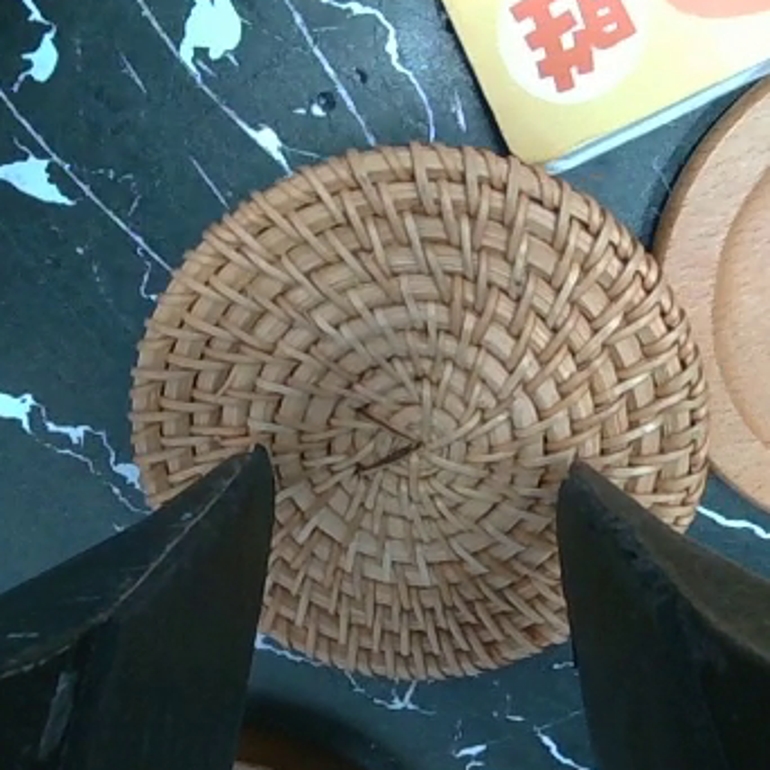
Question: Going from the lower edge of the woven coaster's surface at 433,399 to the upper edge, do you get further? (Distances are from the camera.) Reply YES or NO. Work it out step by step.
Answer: Normal (right, down, forward): x=-0.07, y=0.29, z=-0.95
Result: NO

